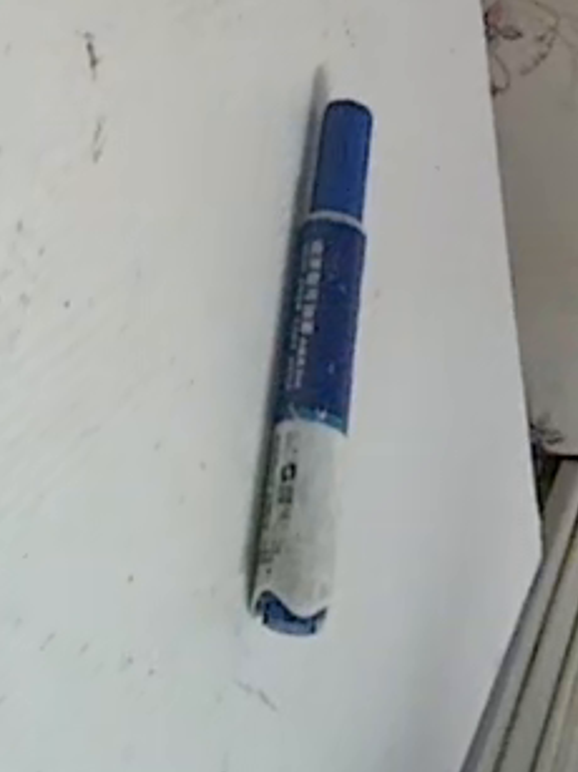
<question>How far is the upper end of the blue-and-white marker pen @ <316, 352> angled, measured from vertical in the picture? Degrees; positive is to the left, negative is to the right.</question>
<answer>-7</answer>
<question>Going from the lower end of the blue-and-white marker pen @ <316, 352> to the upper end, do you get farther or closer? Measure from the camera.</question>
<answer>Farther</answer>
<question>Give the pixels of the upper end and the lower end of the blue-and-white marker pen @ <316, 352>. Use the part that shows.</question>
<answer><346, 100> and <283, 632></answer>
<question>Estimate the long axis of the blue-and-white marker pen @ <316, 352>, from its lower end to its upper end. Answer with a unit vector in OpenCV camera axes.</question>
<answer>(0.15, -0.94, 0.32)</answer>
